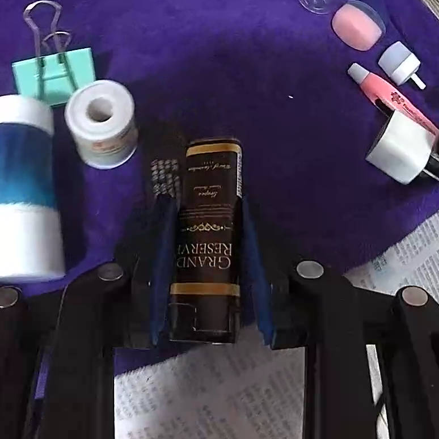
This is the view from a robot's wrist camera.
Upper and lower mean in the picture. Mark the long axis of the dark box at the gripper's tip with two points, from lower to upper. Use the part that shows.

(198, 343) and (215, 138)

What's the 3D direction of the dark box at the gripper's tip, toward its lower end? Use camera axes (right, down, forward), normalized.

(-0.07, 0.98, -0.21)

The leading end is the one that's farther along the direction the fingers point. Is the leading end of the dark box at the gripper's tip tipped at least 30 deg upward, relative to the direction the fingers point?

Yes

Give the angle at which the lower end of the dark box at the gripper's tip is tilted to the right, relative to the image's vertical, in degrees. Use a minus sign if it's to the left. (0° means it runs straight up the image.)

-5

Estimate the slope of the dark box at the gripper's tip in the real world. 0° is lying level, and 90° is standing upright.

0 deg

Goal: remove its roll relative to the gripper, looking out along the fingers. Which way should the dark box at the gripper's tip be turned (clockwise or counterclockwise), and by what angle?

Turn it 7 deg counterclockwise

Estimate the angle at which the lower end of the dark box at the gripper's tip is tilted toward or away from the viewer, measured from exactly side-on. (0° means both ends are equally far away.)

9 deg toward the viewer

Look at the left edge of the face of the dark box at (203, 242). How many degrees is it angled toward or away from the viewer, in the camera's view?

11 deg away from the viewer

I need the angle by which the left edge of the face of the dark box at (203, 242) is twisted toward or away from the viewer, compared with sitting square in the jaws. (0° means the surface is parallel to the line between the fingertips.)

12 deg away from the viewer

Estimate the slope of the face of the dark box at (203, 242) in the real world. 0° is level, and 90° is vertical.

19 deg

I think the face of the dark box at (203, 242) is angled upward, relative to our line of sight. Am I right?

Yes

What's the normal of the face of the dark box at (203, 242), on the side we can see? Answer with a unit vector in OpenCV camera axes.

(-0.15, -0.22, -0.96)

